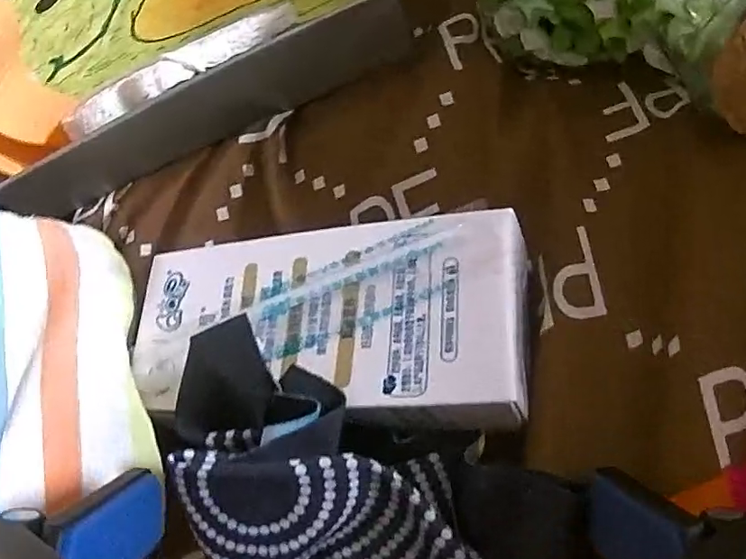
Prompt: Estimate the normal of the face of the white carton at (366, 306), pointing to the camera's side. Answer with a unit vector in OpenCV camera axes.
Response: (-0.34, -0.41, -0.84)

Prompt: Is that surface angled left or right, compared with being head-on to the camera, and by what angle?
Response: 22° left

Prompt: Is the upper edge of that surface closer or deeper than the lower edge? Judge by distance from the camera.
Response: deeper

